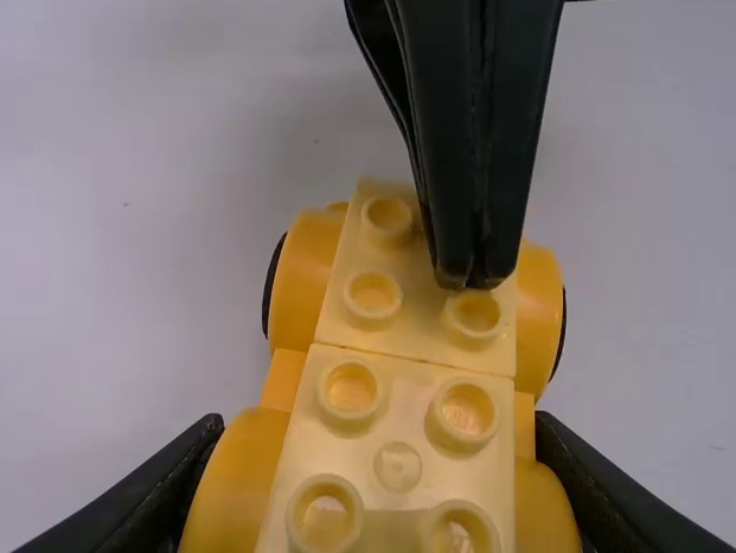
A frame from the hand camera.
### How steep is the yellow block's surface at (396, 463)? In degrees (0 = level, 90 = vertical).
5°

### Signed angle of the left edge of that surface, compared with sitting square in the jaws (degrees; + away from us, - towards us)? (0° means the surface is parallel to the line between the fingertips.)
-3

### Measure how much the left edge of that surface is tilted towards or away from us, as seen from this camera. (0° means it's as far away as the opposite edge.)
towards us by 6°

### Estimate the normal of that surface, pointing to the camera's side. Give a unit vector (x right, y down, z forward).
(0.04, -0.48, -0.87)

